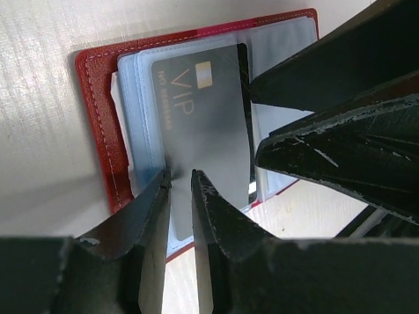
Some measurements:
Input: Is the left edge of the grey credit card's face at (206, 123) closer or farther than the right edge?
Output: Closer
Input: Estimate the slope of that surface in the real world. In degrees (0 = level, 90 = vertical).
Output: 1°
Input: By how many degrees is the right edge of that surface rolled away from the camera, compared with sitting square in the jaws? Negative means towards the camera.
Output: 38
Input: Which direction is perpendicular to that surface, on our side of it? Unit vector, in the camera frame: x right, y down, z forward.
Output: (0.67, 0.17, -0.73)
